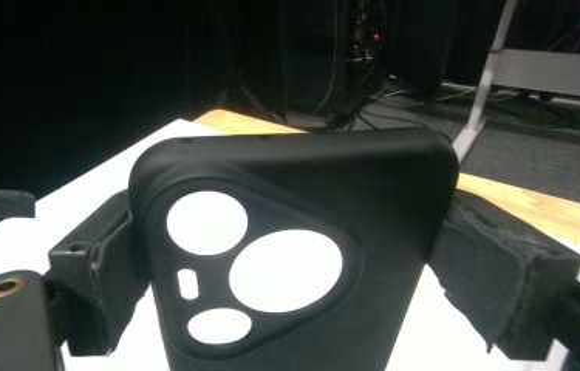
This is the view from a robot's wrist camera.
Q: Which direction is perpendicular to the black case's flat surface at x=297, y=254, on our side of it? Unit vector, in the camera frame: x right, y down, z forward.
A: (0.20, 0.40, -0.89)
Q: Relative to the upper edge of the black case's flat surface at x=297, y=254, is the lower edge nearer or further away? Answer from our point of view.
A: Further away
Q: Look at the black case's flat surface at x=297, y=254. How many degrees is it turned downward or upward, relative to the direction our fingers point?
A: Downward by 6 degrees
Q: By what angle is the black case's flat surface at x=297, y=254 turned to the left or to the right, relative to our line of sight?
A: To the right by 15 degrees
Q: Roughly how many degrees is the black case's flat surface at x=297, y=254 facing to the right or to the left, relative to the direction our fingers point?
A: To the right by 6 degrees
